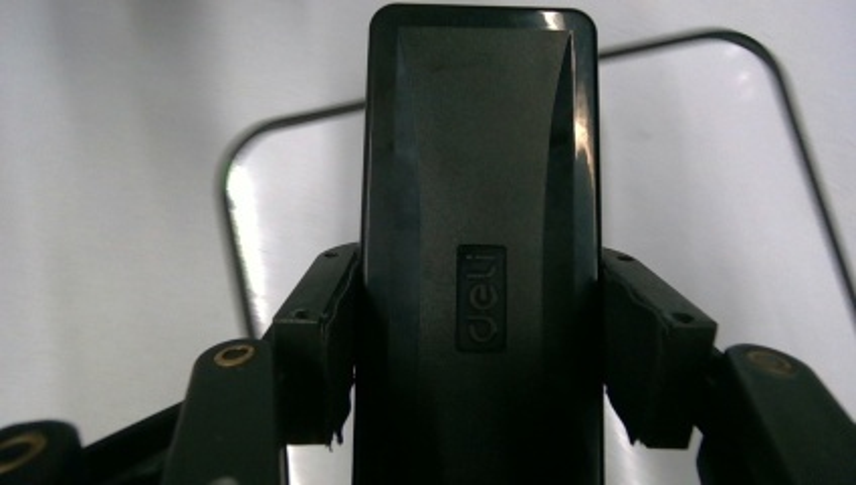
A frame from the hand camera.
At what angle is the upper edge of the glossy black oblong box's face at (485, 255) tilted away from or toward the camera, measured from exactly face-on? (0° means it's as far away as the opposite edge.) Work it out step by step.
Normal (right, down, forward): x=-0.01, y=-0.10, z=-0.99
Result: 4 degrees away from the camera

